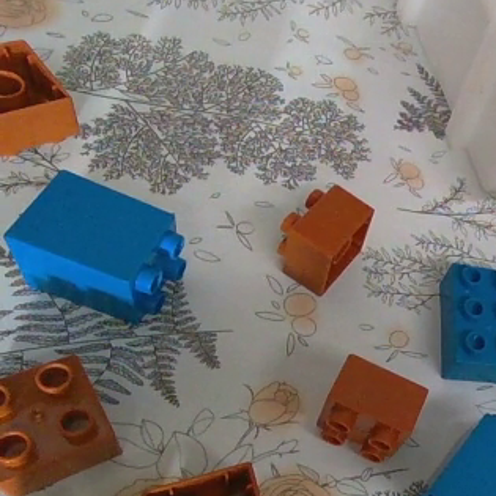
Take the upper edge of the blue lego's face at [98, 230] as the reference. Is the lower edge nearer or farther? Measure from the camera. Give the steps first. Normal (right, down, forward): [0.08, -0.53, -0.84]
Result: nearer
